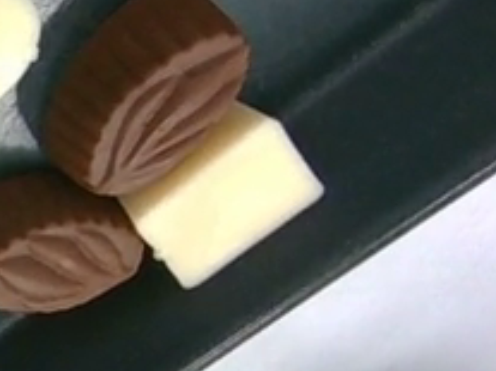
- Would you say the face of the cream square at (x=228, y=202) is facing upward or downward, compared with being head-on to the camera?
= down
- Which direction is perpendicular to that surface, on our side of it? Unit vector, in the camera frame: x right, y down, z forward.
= (0.56, 0.60, -0.57)
